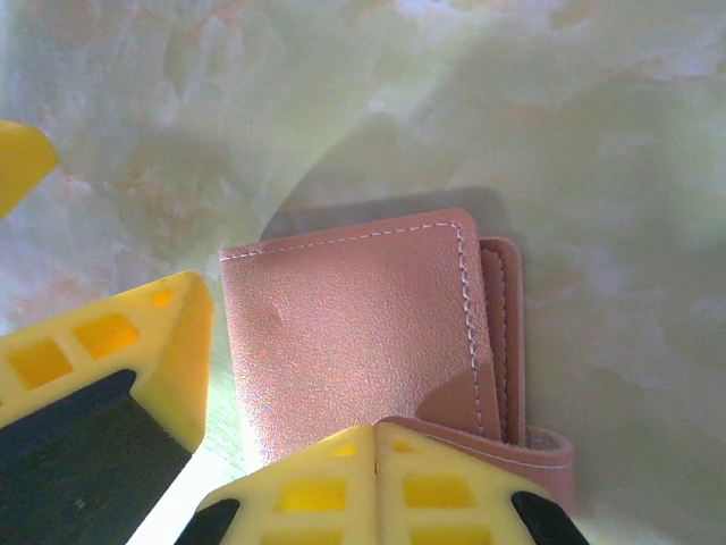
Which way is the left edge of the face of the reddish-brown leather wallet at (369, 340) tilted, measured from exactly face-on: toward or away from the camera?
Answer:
away
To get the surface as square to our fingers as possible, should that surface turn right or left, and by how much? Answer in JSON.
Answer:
{"turn": "right", "degrees": 27}
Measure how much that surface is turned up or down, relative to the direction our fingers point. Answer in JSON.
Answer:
{"direction": "up", "degrees": 20}
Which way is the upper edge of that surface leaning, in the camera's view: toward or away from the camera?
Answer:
toward
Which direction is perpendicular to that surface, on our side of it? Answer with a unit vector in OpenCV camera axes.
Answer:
[-0.45, 0.08, -0.89]
